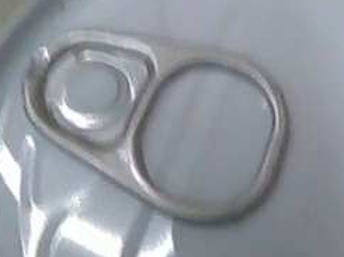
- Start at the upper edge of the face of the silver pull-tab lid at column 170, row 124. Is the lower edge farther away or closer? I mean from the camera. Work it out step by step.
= Normal (right, down, forward): [-0.12, -0.28, -0.95]
Result: closer
